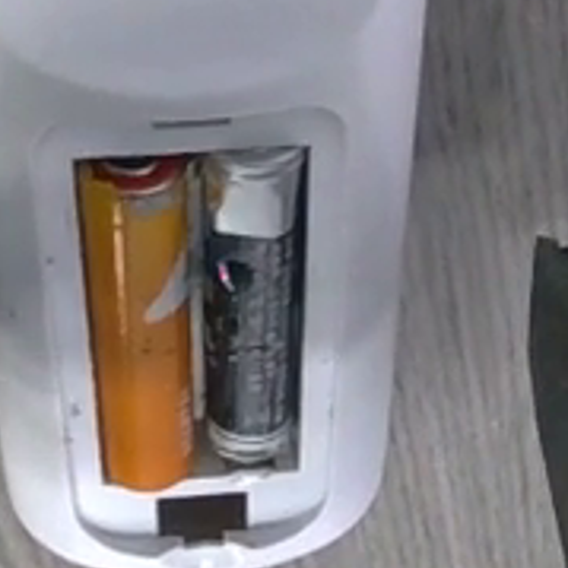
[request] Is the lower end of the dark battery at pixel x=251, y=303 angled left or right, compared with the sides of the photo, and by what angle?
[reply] left by 1 degree
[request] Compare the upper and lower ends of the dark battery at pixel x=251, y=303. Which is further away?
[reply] the lower end
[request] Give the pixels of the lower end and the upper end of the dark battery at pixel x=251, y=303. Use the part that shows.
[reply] x=250, y=465 and x=253, y=146
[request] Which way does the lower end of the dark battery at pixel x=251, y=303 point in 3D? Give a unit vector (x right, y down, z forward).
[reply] (-0.02, 0.75, 0.66)
